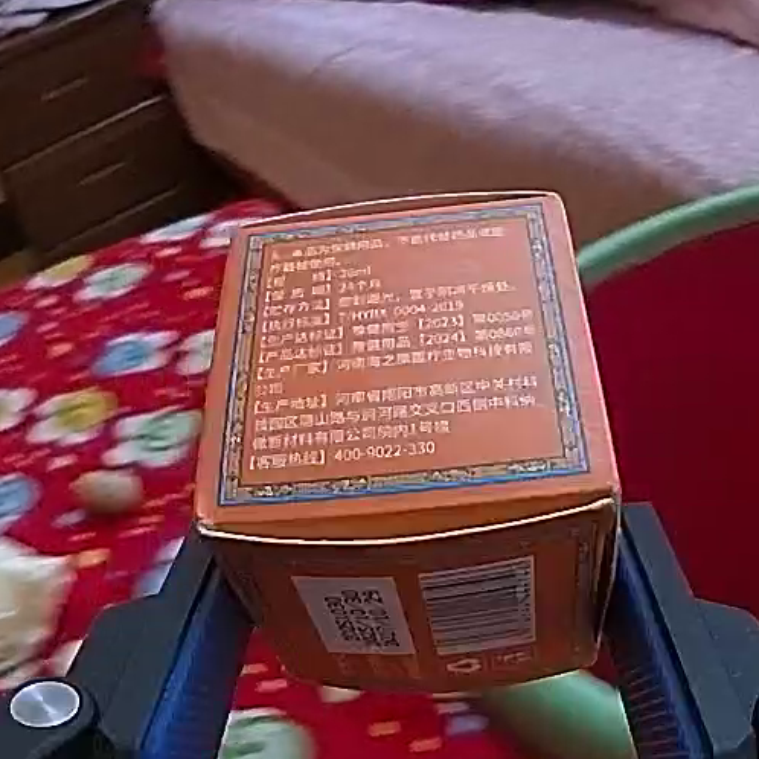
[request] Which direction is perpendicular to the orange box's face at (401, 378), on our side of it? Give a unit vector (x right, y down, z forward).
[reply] x=-0.14, y=-0.59, z=-0.79
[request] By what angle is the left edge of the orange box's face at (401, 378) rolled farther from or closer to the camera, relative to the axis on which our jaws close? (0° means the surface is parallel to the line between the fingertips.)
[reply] Farther by 6 degrees.
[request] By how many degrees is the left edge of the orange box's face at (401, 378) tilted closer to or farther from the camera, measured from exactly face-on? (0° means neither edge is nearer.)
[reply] Farther by 9 degrees.
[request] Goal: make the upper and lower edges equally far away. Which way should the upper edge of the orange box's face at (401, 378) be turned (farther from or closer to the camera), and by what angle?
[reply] Turn it closer to the camera by 37 degrees.
